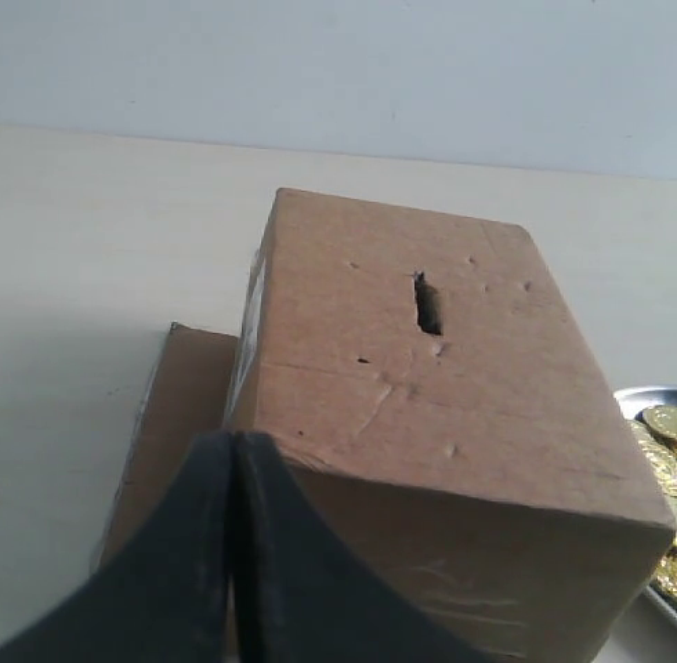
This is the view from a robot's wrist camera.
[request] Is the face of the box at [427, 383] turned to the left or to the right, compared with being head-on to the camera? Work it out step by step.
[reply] Normal (right, down, forward): (0.20, -0.78, -0.59)
Result: Right.
